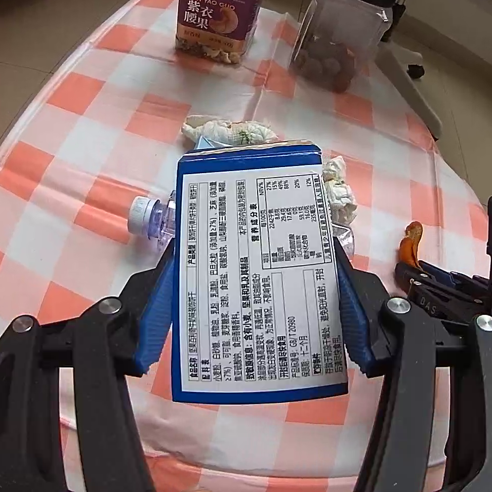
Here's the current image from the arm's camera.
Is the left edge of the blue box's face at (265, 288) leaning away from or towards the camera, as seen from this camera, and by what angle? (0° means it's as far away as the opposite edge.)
0°.
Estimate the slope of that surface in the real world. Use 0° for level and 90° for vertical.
14°.
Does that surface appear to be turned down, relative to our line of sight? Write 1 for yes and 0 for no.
0
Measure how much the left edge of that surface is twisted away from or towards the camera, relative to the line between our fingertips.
3° away.
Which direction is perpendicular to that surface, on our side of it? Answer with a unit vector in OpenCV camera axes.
[-0.06, -0.29, -0.96]
